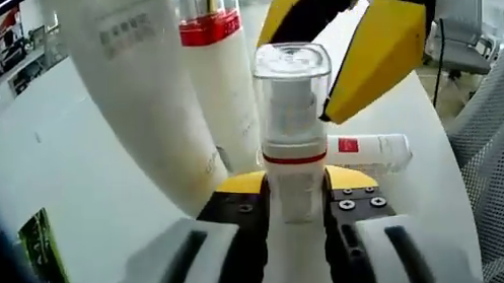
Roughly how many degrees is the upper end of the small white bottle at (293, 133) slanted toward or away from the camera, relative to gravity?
8 deg away from the camera
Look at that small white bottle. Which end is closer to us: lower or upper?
the upper end
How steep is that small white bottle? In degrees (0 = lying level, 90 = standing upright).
82 deg
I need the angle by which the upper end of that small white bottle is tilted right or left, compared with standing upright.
0 deg
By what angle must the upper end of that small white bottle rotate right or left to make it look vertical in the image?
turn it 3 deg right
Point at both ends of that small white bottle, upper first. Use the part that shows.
(289, 43) and (298, 222)
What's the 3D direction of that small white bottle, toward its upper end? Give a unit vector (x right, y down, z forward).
[-0.14, -0.77, -0.63]
